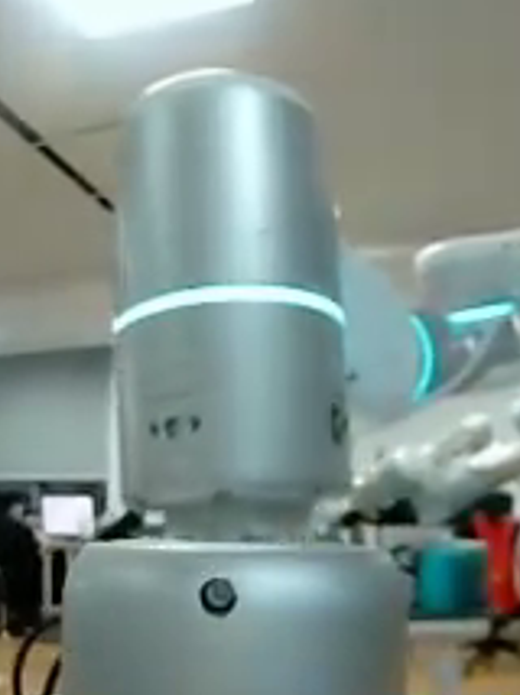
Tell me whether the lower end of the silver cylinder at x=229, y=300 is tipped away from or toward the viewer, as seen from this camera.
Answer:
toward the viewer
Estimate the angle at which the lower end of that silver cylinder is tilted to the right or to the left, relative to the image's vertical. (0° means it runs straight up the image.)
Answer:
2 degrees to the right
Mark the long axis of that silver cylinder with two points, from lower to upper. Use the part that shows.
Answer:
x=239, y=531 and x=220, y=71
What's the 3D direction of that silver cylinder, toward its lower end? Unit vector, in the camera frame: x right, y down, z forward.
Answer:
(0.05, 0.97, -0.23)
